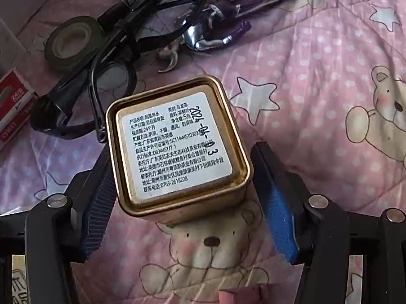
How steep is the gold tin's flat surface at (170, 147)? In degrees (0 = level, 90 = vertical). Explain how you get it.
Normal (right, down, forward): x=-0.09, y=-0.27, z=-0.96
Up: x=-0.11, y=-0.29, z=-0.95
Result: 2°
